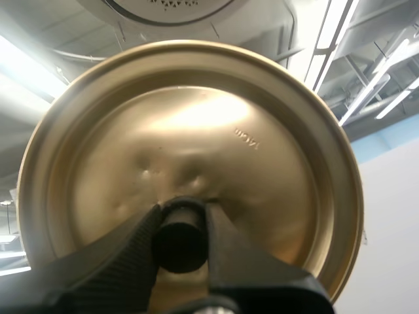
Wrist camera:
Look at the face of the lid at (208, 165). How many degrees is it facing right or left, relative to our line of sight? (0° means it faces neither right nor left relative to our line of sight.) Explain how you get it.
Normal (right, down, forward): (-0.06, 0.07, -1.00)
Result: Left by 4 degrees.
